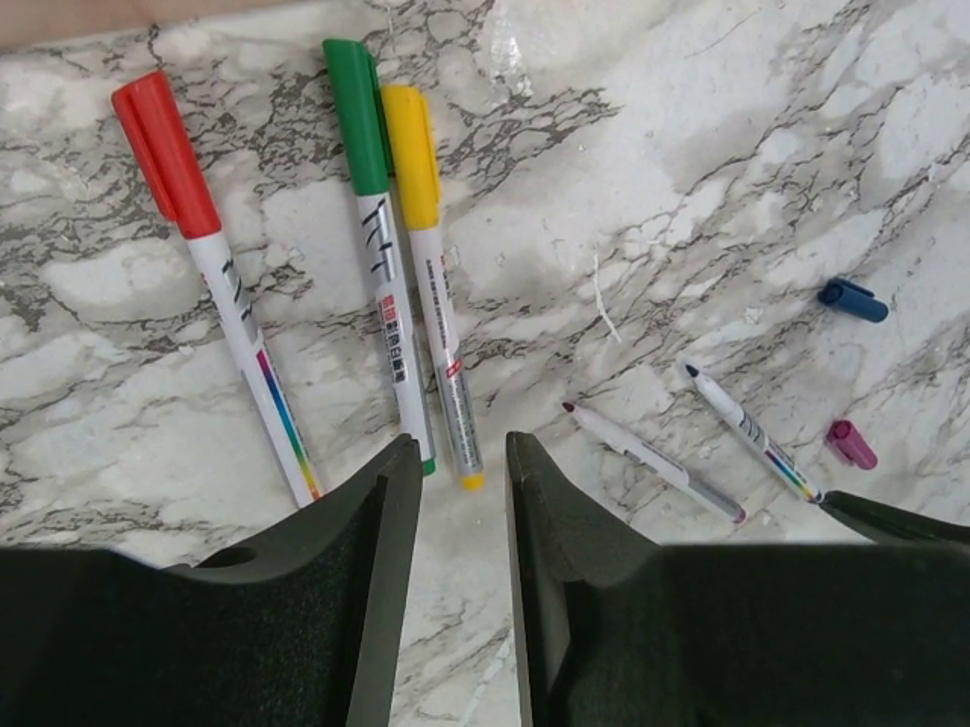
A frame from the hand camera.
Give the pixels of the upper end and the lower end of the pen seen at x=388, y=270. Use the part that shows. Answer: x=347, y=38 and x=424, y=475
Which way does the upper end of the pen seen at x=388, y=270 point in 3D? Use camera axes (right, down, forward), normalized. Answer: x=-0.11, y=-0.92, z=-0.37
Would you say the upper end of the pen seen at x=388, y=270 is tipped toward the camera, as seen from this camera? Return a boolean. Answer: True
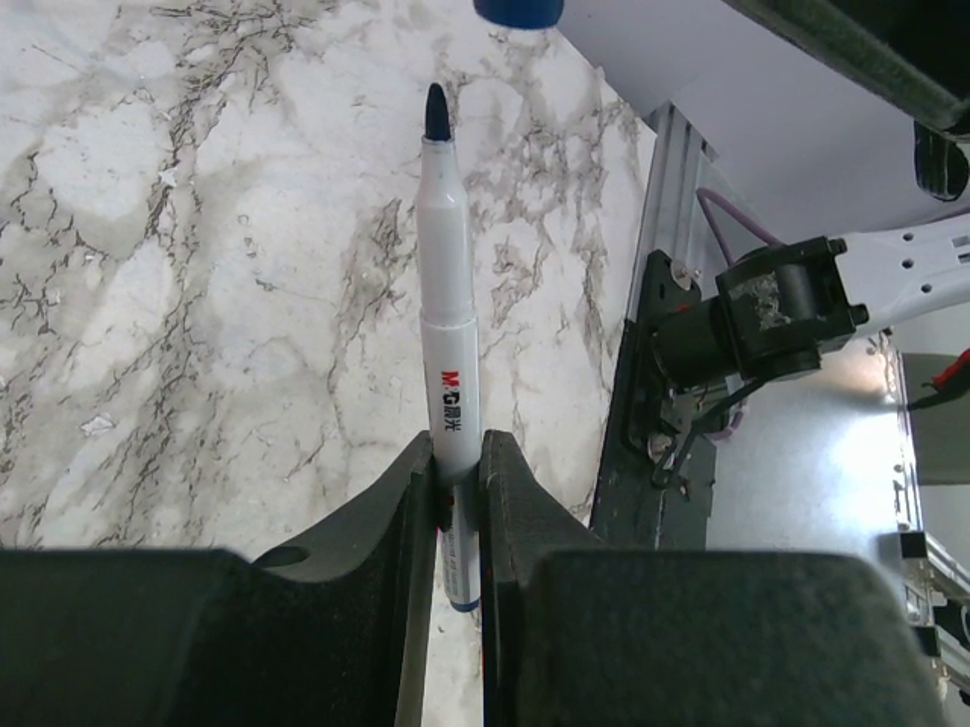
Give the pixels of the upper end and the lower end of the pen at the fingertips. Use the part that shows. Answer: x=436, y=84 and x=466, y=611
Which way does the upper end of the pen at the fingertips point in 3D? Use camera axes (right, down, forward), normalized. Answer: x=-0.02, y=-0.84, z=-0.55
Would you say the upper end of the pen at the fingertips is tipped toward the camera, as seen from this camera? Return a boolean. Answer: True
